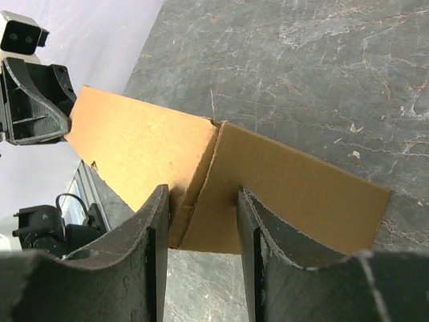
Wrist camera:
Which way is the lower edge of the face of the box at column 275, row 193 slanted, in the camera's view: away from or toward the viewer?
away
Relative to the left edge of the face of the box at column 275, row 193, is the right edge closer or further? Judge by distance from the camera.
further
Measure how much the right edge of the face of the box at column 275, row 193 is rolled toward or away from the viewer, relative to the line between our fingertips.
away by 33°
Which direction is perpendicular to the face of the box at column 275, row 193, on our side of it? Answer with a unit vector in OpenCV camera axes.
[0.56, 0.24, -0.79]
